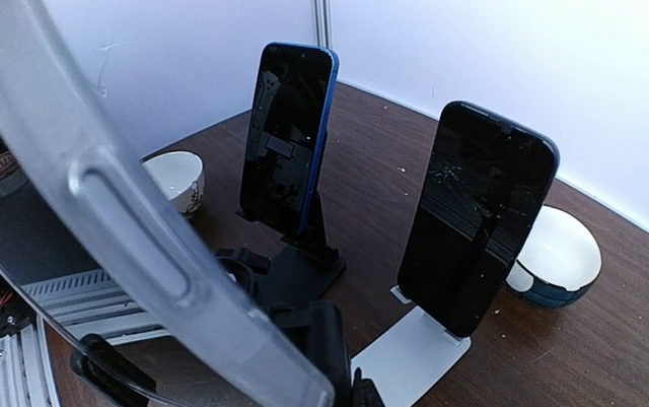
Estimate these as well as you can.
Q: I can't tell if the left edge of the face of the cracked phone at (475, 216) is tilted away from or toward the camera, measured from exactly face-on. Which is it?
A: Away from the camera
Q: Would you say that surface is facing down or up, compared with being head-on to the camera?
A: Down
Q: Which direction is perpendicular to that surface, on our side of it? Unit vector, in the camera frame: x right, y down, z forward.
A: (-0.78, 0.25, -0.57)
